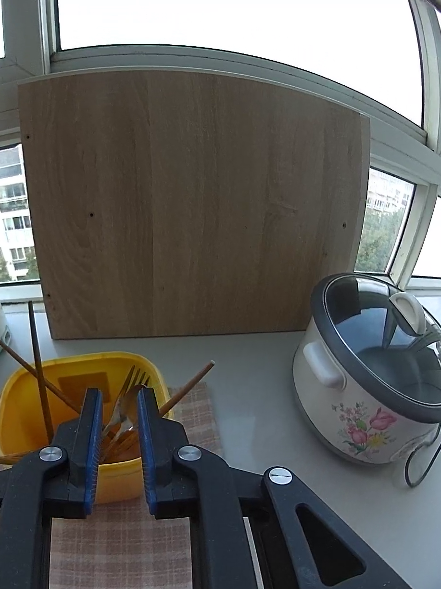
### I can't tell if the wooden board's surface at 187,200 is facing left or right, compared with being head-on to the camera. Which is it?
Right

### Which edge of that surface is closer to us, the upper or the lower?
Upper

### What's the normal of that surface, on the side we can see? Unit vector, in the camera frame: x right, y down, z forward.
[0.27, 0.45, -0.85]

